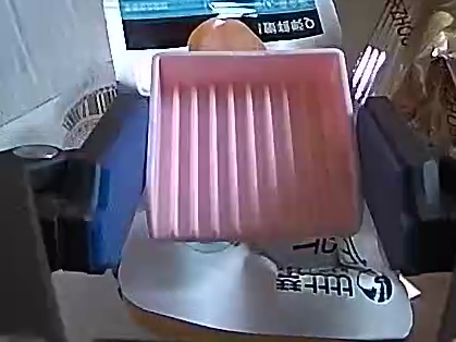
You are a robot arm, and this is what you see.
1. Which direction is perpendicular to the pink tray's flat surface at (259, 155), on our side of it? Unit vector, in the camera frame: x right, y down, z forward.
(0.02, -0.31, -0.95)
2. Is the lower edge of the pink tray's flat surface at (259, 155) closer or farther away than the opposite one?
closer
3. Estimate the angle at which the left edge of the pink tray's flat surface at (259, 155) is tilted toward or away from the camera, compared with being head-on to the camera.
3 degrees toward
